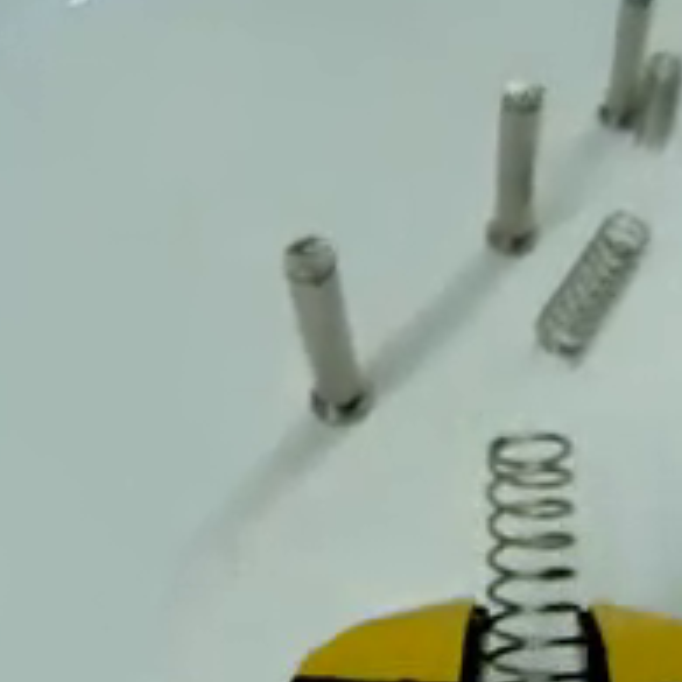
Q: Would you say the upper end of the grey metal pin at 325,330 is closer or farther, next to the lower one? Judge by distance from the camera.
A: Closer
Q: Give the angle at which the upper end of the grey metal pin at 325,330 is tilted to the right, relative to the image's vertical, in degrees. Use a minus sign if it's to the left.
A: -13
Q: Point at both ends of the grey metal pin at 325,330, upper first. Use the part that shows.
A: 304,237 and 347,422
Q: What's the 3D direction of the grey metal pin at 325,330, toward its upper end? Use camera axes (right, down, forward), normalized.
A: (-0.12, -0.58, -0.80)
